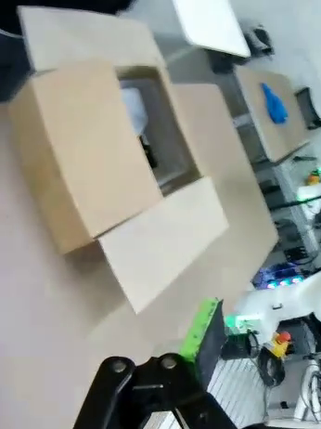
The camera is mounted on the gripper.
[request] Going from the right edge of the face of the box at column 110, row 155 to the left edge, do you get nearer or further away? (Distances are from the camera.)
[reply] Nearer
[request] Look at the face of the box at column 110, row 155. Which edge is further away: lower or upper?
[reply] Upper
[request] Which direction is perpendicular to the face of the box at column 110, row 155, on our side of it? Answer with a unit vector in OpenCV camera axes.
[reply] (0.72, -0.28, -0.64)
